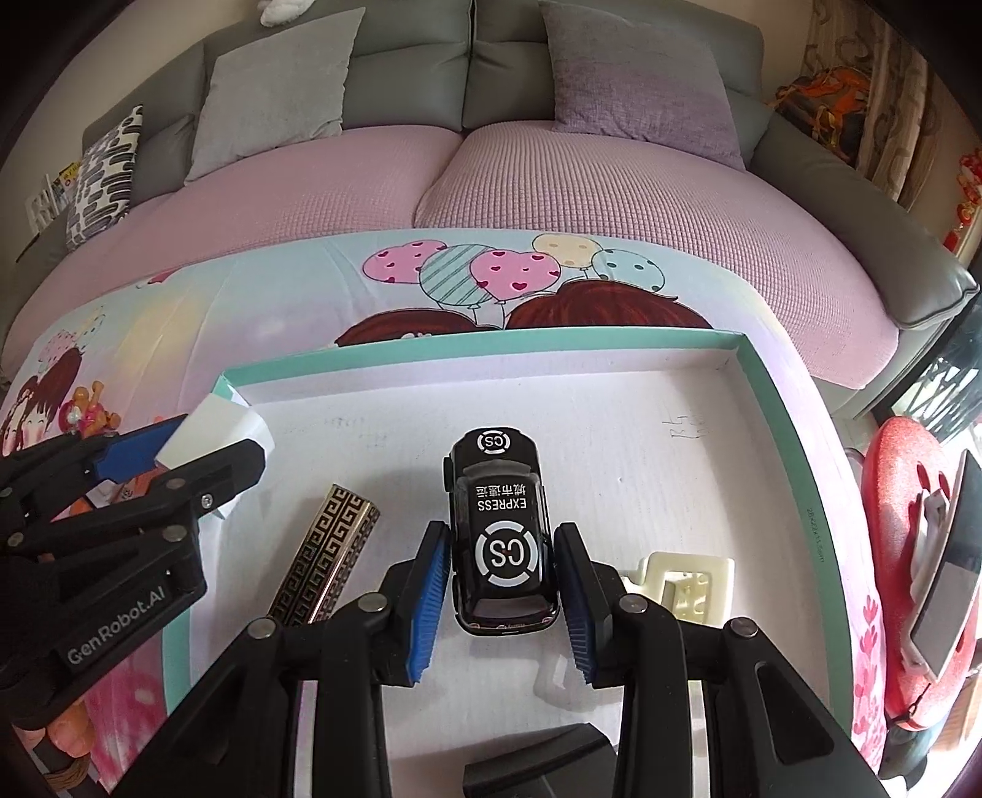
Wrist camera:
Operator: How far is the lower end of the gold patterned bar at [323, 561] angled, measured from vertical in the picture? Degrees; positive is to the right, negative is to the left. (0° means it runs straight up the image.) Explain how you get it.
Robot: Ends: lower [291, 629]; upper [358, 494]
Result: -26
